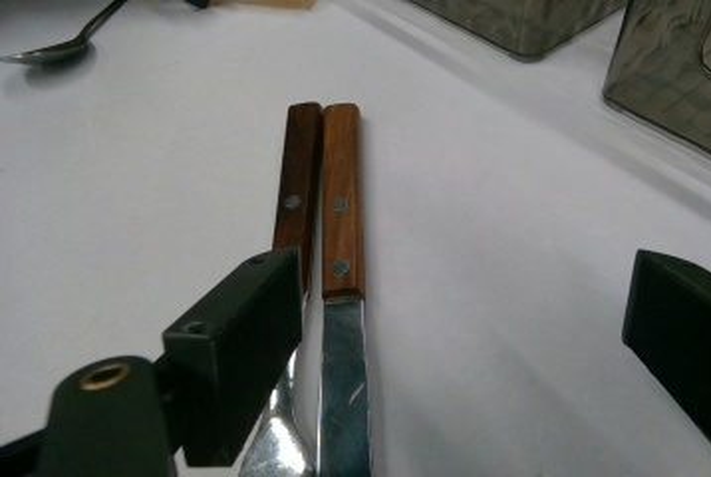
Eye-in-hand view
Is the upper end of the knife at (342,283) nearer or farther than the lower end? farther
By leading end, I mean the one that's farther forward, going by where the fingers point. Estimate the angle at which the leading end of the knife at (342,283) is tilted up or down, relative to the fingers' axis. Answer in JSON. {"direction": "up", "degrees": 39}
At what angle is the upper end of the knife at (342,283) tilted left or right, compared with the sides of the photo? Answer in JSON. {"direction": "none", "degrees": 0}
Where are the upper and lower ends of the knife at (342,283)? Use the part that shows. (341,103) and (344,476)
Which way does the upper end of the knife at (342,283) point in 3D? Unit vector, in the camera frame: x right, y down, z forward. (-0.02, -0.84, 0.55)
